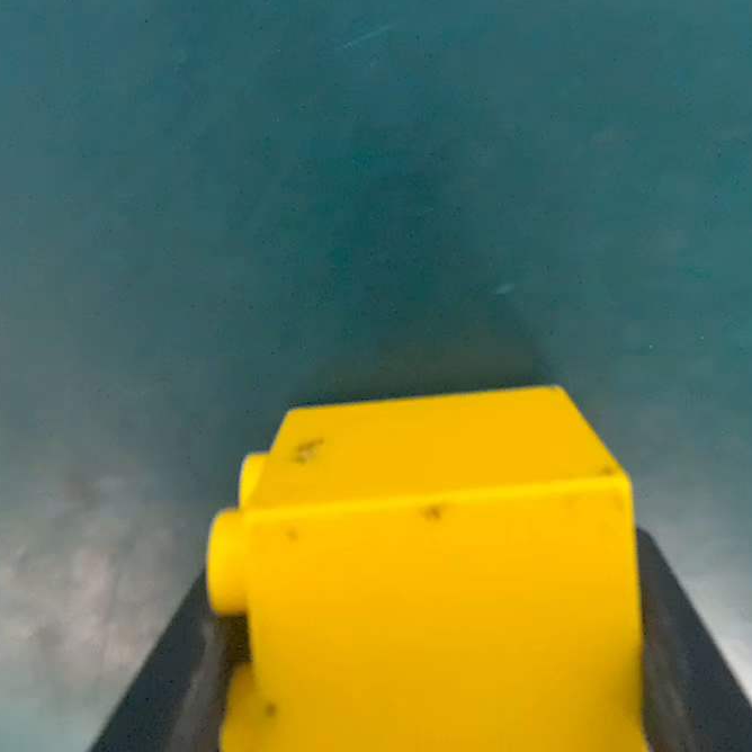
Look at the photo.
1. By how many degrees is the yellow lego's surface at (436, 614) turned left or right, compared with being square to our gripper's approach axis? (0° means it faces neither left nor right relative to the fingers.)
Right by 2°.
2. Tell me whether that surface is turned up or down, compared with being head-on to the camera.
Down.
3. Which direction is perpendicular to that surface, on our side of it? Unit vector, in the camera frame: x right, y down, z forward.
[0.00, 0.24, -0.97]
